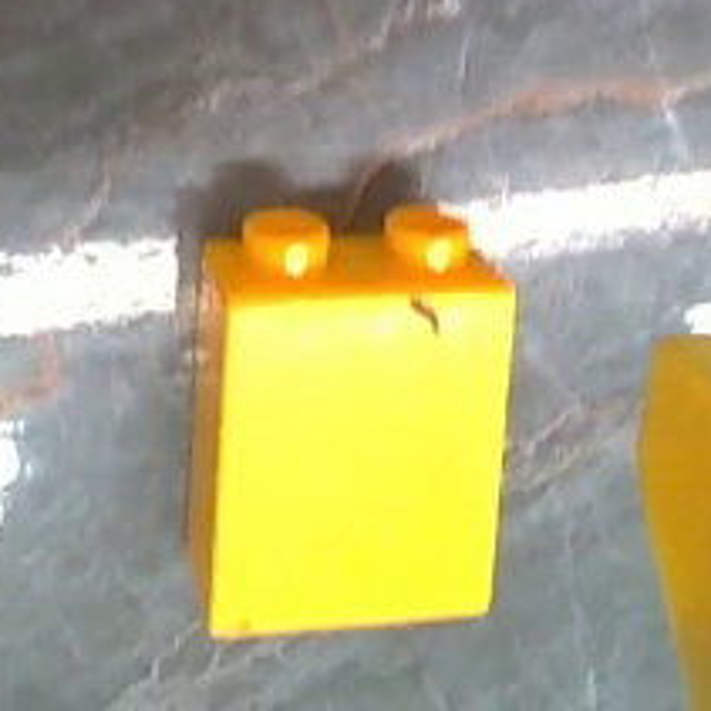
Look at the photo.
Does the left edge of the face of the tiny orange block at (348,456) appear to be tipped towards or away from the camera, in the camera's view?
towards

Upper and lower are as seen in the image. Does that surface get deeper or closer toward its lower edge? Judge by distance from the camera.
deeper

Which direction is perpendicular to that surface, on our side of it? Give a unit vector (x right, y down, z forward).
(0.26, 0.45, -0.86)

